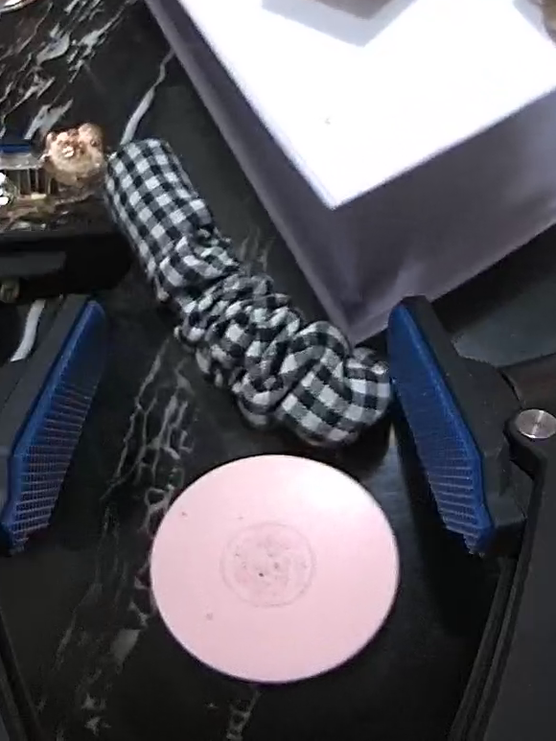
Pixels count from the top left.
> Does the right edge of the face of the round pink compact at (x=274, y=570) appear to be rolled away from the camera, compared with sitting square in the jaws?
No.
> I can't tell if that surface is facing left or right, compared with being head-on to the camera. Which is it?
Left.
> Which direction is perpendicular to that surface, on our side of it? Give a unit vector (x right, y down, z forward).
(-0.19, -0.30, -0.93)
